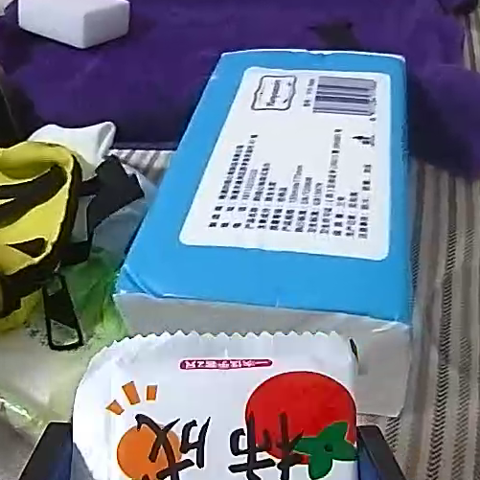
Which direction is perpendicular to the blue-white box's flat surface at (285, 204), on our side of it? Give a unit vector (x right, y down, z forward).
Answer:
[-0.12, -0.71, -0.70]
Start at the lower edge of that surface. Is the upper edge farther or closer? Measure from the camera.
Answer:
Farther.
